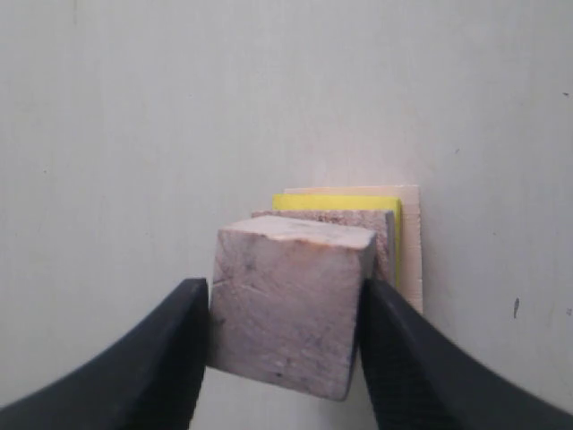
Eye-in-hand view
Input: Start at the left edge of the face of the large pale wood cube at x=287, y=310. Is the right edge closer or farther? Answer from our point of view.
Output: Closer
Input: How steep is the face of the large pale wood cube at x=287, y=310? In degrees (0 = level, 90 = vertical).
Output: 2°
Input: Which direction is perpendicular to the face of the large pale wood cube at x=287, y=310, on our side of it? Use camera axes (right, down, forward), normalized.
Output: (-0.24, 0.03, -0.97)
